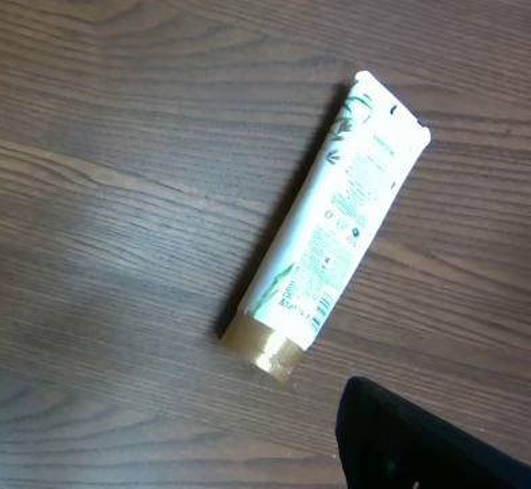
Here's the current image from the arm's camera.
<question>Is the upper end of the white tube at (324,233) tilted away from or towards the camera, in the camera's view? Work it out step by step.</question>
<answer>Ends: upper (400,80); lower (257,366)
Axis, lower to upper (right, down, forward): x=0.42, y=-0.86, z=0.27
Result: away</answer>
